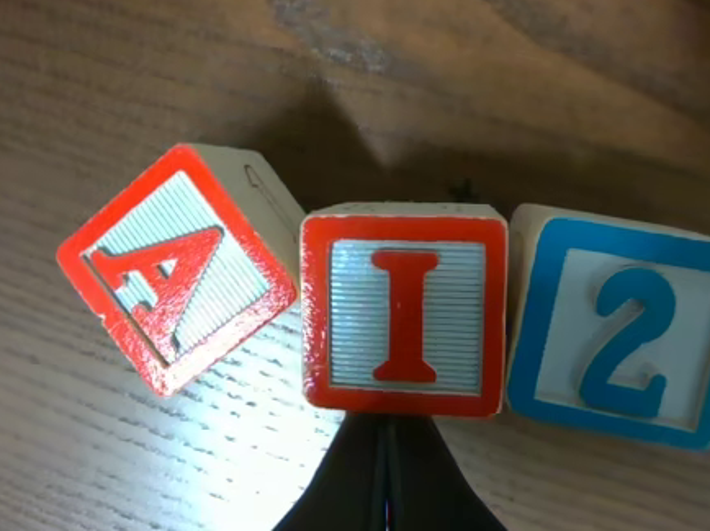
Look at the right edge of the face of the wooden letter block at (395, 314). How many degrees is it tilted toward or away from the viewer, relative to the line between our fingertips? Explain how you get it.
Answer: Normal (right, down, forward): (-0.17, 0.18, -0.97)
Line between the fingertips: (1.00, 0.01, -0.05)
Result: 7° toward the viewer
